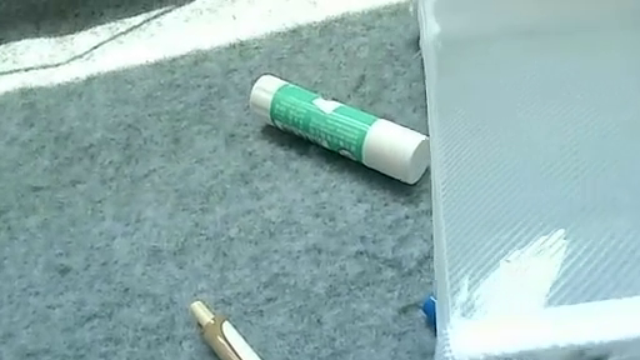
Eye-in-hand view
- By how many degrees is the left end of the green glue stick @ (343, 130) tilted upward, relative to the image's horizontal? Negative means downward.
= 22
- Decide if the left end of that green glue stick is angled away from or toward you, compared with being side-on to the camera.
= away
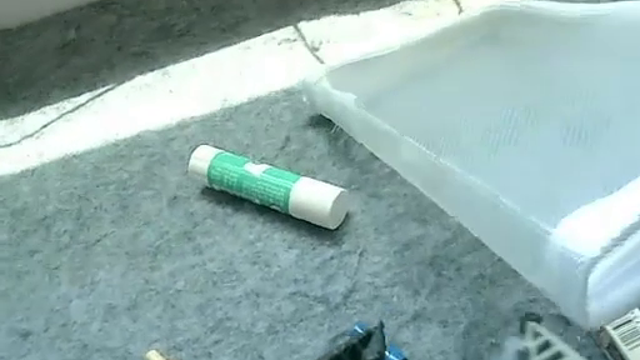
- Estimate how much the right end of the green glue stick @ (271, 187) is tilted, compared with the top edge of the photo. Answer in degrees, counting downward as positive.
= 19
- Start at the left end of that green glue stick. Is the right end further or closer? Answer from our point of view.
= closer
